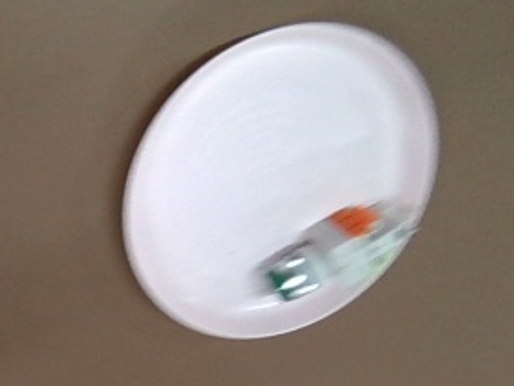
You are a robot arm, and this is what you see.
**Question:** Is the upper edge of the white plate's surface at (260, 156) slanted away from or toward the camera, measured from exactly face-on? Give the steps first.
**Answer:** Normal (right, down, forward): (0.38, 0.30, -0.87)
Result: toward the camera

